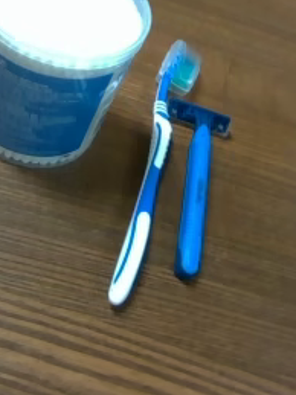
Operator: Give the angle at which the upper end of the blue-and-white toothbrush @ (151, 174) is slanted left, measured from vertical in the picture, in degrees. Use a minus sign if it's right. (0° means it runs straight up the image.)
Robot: -13
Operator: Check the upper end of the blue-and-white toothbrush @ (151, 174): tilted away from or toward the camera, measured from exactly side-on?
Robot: away from the camera
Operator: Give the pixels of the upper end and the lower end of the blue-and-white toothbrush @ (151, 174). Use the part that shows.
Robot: (181, 41) and (121, 308)
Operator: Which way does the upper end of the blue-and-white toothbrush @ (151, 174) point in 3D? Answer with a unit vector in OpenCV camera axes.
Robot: x=0.18, y=-0.79, z=0.58
